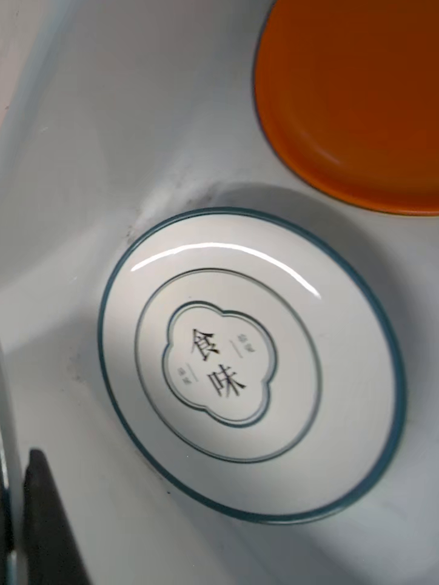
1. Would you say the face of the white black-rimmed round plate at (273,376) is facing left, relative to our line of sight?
Yes.
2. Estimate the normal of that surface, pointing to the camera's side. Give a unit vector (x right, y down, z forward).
[-0.37, 0.06, -0.93]
